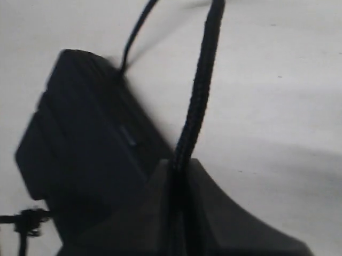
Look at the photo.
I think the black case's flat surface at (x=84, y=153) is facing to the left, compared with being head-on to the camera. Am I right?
Yes.
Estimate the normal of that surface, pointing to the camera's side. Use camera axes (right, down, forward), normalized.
(-0.61, 0.04, -0.79)
